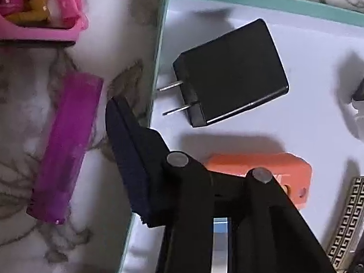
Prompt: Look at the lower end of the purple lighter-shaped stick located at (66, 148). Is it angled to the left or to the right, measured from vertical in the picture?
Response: Left

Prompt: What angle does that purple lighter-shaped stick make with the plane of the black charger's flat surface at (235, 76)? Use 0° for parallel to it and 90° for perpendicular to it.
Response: 3 degrees

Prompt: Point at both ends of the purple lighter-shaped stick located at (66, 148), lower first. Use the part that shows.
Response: (43, 222) and (87, 73)

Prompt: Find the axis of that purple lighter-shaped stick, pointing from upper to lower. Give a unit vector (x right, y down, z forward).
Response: [-0.18, 0.98, -0.07]

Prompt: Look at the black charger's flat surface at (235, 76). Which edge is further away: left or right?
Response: Right

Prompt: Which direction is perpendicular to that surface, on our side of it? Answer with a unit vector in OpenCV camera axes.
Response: [0.19, 0.02, -0.98]

